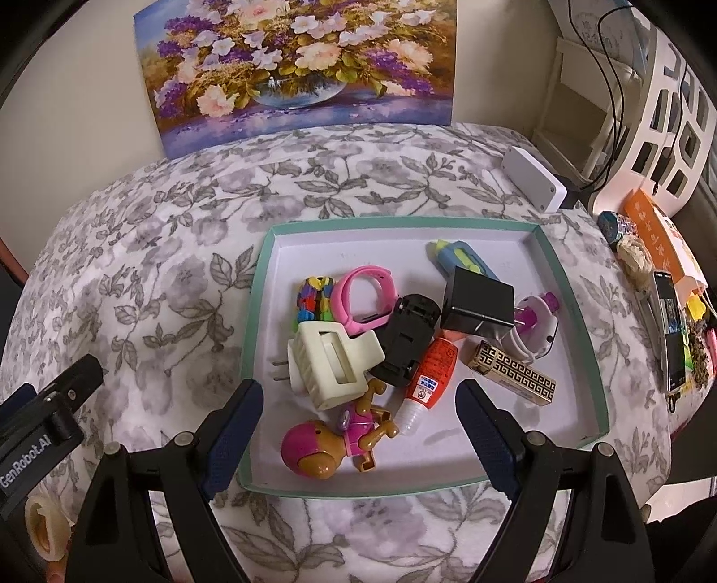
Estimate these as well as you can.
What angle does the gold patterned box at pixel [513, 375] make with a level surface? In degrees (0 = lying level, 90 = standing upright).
0 deg
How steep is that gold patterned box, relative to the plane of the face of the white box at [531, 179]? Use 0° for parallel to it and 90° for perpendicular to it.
42 deg
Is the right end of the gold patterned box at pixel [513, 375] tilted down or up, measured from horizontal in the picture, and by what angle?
down by 30 deg
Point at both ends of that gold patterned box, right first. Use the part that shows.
[553, 398] and [473, 353]
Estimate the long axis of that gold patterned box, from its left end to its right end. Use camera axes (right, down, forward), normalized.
[0.84, 0.45, -0.32]
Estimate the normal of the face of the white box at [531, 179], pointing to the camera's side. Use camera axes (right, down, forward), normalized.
[-0.97, 0.14, -0.22]
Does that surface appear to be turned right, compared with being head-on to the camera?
no
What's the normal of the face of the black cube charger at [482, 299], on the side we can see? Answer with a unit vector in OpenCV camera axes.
[0.07, -0.51, -0.86]
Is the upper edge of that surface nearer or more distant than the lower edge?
more distant
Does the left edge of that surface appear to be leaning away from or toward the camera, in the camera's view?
toward
